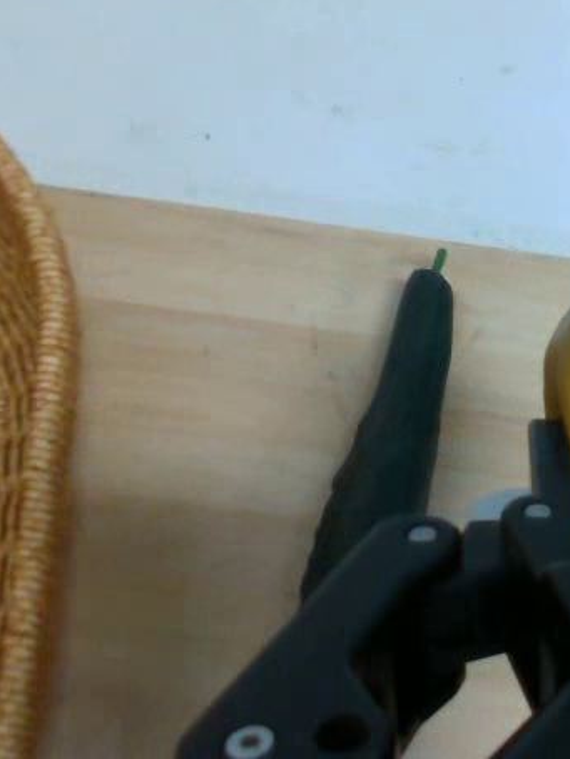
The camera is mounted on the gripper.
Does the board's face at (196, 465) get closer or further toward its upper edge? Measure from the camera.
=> Further.
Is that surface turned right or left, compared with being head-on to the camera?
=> Left.
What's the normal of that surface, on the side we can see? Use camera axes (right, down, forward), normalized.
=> (-0.13, -0.36, -0.92)
